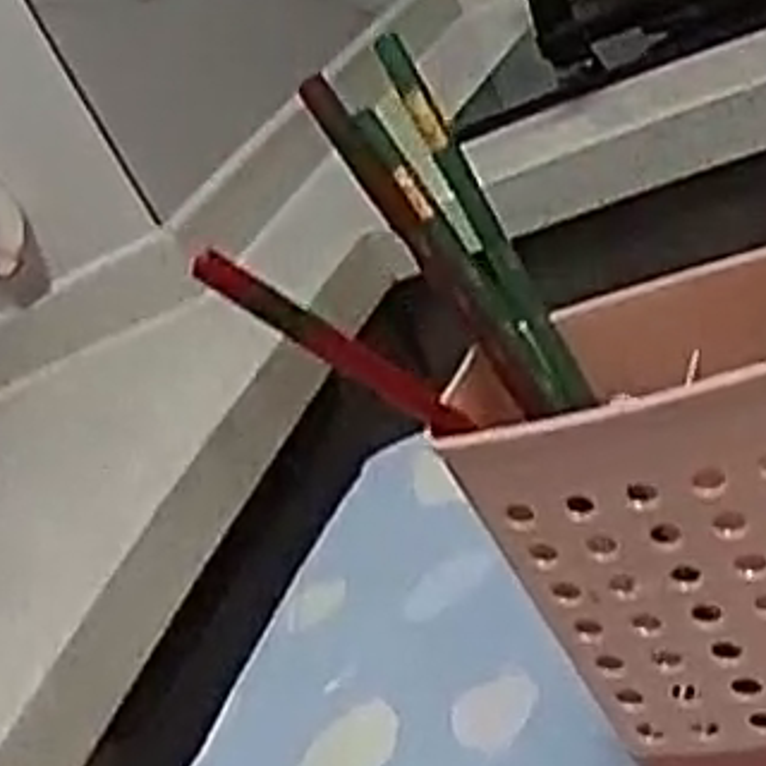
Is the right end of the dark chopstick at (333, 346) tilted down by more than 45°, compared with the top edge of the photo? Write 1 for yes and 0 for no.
0
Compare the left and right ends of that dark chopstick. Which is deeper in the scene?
Right
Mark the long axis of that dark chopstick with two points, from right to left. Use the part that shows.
(473, 434) and (193, 258)
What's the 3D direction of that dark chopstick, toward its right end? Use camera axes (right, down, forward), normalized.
x=0.79, y=0.50, z=0.36
